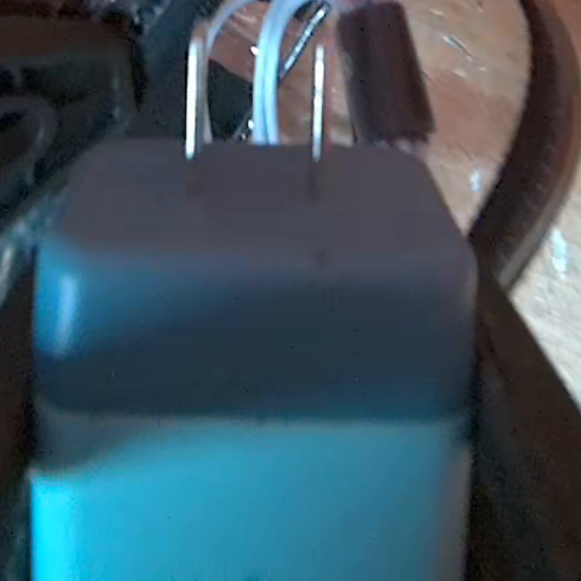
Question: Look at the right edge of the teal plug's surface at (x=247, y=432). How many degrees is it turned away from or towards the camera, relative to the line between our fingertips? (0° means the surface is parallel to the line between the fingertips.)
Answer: away by 1 degree

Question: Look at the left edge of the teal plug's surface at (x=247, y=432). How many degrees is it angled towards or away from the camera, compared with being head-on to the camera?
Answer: towards by 1 degree

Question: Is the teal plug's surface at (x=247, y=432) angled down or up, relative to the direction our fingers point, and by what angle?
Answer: up by 27 degrees

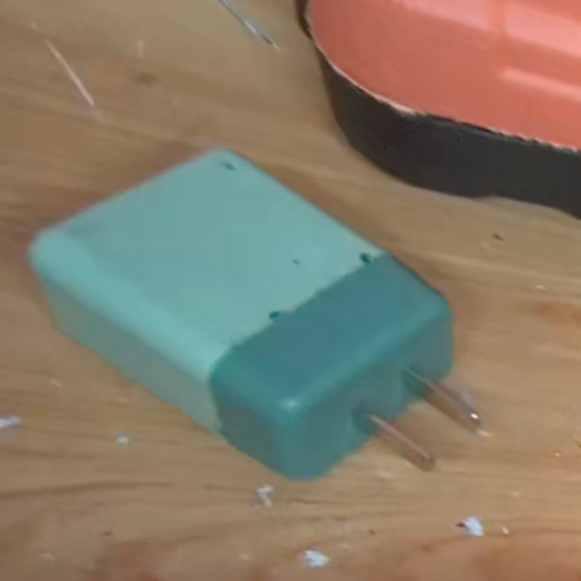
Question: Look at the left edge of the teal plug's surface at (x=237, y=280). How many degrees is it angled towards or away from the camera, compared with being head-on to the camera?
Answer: away by 5 degrees

